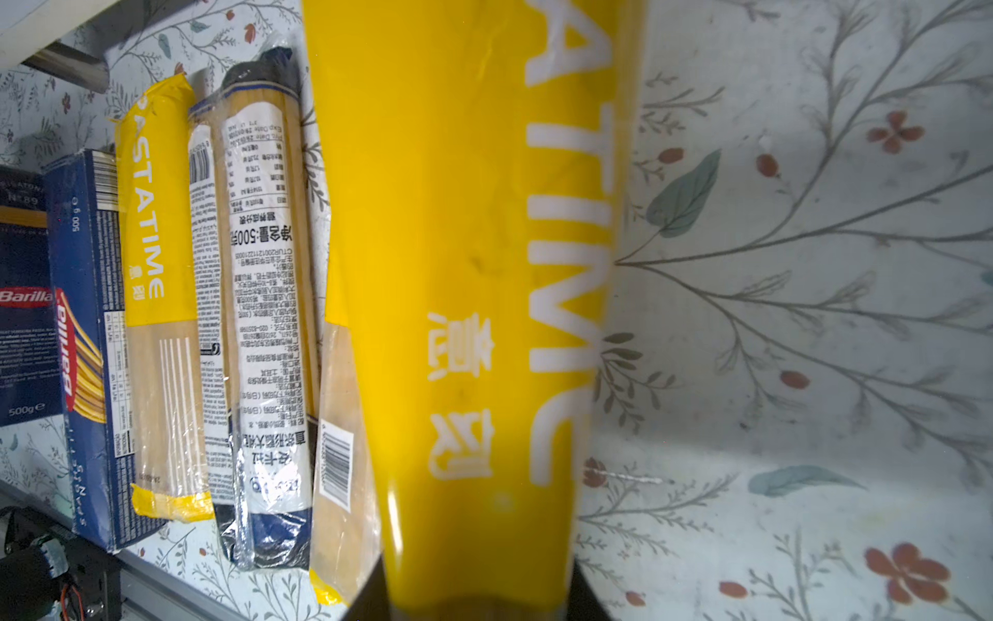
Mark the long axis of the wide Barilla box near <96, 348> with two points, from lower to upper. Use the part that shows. <106, 554> and <86, 149>
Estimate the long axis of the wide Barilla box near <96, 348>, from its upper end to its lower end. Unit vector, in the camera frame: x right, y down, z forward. (0.05, 1.00, 0.03)
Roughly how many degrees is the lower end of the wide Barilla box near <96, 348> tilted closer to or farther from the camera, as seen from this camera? farther from the camera by 3°
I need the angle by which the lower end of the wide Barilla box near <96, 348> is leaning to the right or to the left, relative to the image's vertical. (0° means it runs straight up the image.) to the right by 3°
